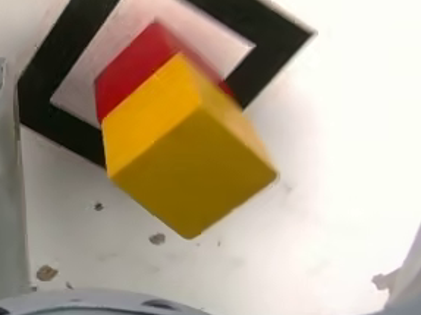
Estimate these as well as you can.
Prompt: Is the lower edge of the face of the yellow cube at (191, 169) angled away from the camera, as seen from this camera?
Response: Yes.

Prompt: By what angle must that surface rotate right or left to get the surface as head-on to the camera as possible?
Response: Turn it 11° left.

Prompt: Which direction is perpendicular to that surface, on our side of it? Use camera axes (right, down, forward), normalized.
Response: [0.19, 0.51, -0.84]

